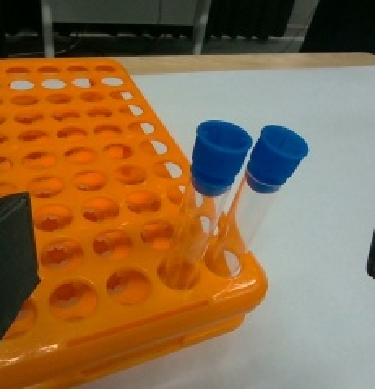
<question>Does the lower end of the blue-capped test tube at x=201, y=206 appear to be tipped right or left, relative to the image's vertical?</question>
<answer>left</answer>
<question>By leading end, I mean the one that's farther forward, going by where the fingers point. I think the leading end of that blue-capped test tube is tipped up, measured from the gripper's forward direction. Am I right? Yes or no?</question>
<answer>no</answer>
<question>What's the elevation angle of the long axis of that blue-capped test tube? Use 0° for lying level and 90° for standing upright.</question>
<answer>85°</answer>
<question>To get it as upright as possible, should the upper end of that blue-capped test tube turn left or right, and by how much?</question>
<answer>turn it 1° left</answer>
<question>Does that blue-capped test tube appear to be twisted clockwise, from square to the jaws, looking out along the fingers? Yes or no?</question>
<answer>yes</answer>
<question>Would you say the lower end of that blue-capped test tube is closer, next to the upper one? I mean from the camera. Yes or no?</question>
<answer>no</answer>
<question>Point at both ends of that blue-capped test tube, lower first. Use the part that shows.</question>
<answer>x=174, y=288 and x=228, y=123</answer>
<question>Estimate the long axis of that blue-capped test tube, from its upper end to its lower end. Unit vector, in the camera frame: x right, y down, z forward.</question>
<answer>[-0.18, 0.67, 0.72]</answer>
